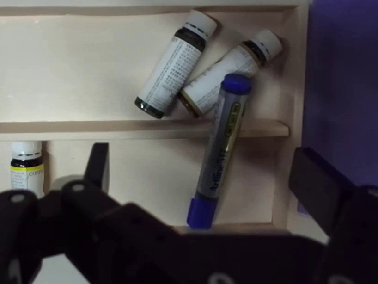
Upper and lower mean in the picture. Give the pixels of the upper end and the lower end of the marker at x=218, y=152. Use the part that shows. x=240, y=74 and x=196, y=230
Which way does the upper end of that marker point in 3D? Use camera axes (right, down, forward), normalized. x=0.19, y=-0.83, z=-0.53
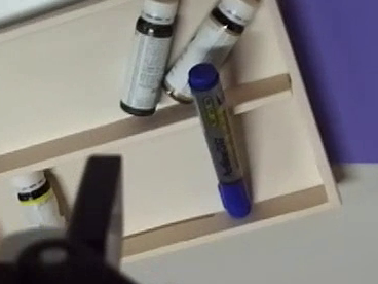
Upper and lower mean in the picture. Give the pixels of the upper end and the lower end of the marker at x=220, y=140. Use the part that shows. x=200, y=63 and x=240, y=218
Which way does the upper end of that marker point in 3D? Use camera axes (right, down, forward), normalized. x=-0.21, y=-0.68, z=-0.70
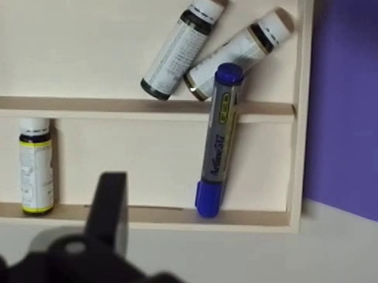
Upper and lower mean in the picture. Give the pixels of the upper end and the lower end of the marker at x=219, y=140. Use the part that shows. x=232, y=63 and x=206, y=218
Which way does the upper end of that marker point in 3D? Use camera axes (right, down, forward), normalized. x=0.10, y=-0.77, z=-0.63
